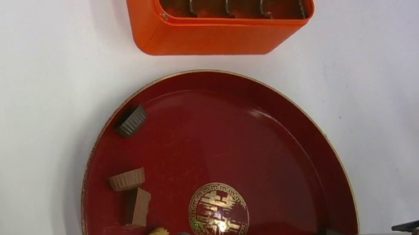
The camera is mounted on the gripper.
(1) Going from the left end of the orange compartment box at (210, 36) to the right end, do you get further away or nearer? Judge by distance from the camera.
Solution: further away
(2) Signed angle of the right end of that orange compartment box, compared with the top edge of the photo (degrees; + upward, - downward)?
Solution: -1
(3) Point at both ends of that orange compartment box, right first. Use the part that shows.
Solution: (307, 38) and (125, 35)
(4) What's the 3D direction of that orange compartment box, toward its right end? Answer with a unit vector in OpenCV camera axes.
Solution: x=0.85, y=0.00, z=0.53
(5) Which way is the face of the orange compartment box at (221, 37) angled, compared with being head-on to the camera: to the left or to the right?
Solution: to the right
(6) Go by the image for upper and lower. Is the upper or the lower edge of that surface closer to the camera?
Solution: the upper edge
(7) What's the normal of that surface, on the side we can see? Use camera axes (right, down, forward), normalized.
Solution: x=0.24, y=0.92, z=-0.32
